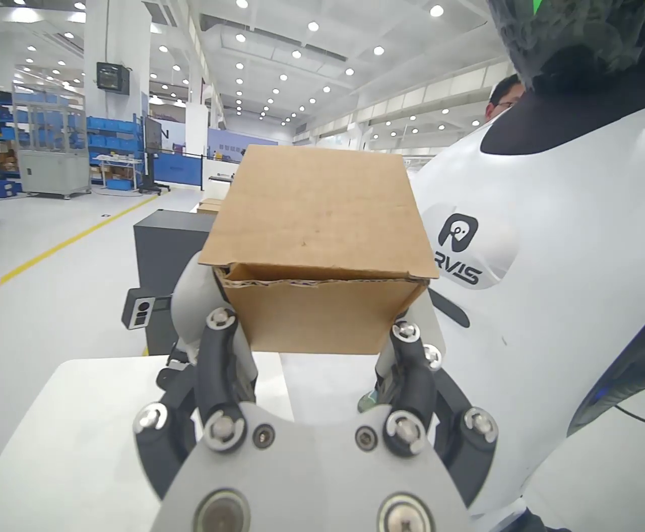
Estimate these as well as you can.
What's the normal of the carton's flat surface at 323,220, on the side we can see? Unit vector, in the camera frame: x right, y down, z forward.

x=0.06, y=-0.57, z=-0.82

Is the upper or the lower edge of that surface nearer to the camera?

the lower edge

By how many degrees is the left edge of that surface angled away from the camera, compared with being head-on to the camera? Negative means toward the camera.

-5

